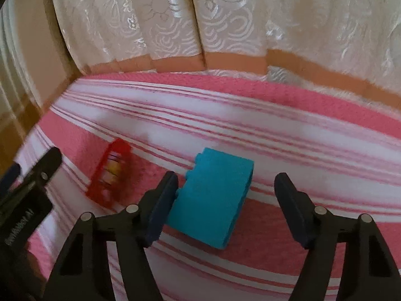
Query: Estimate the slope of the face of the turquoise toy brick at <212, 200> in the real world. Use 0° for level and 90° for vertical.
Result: 2 deg
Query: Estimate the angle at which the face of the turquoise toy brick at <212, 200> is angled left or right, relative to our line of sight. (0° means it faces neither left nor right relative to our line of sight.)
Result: left by 5 deg
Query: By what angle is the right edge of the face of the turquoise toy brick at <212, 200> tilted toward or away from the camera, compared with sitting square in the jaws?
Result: toward by 1 deg
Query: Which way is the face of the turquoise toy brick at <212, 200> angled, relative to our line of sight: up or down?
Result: up
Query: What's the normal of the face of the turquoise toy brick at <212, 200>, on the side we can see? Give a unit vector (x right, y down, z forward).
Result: x=-0.13, y=-0.55, z=-0.83
